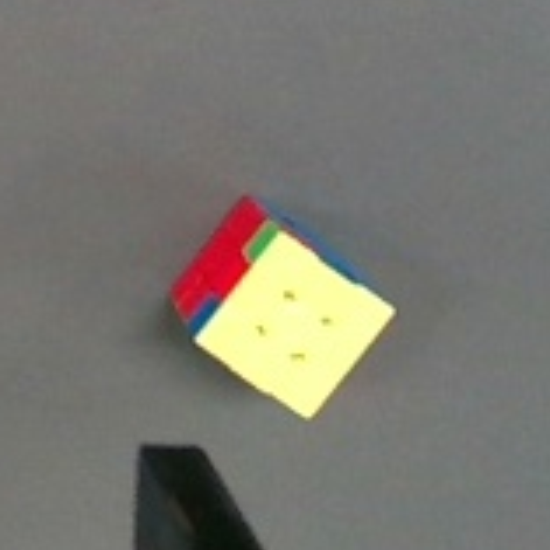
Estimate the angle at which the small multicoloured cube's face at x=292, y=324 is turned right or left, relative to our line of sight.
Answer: 13 degrees right.
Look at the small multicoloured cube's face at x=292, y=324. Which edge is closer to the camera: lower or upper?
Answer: The upper edge.
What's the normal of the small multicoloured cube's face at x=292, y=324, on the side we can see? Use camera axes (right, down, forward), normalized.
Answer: (0.21, 0.31, -0.93)
